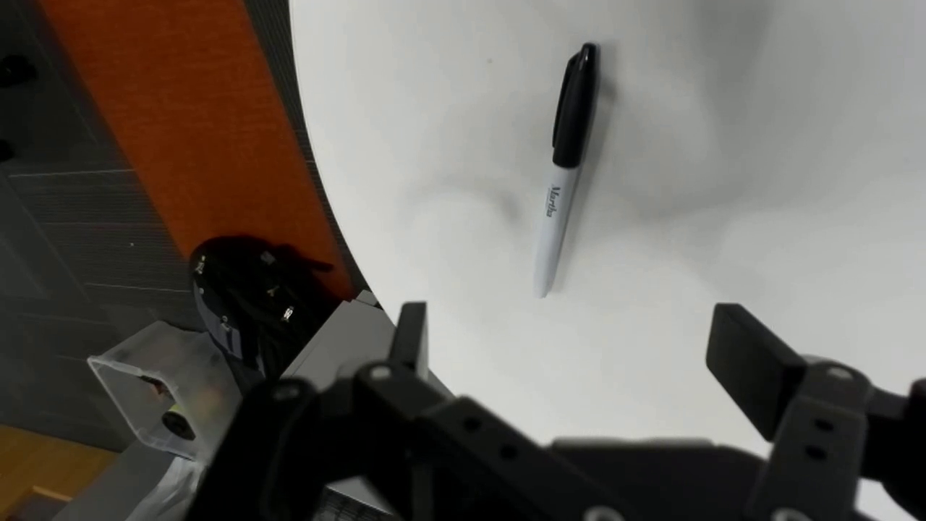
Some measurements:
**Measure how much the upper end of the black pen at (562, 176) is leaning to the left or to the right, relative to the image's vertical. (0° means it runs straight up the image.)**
11 degrees to the right.

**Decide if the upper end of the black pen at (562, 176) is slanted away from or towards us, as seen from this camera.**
Towards us.

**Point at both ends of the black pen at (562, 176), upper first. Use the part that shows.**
(588, 42) and (539, 297)

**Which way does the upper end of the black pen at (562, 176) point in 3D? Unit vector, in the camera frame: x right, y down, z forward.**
(0.04, -0.75, -0.66)

